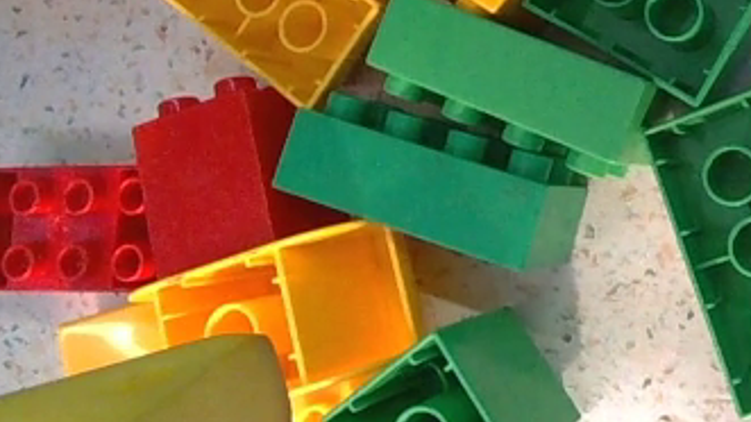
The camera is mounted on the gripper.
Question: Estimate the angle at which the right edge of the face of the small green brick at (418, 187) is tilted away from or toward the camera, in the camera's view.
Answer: 27° toward

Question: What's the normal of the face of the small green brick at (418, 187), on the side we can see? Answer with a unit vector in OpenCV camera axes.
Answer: [-0.49, 0.00, -0.87]

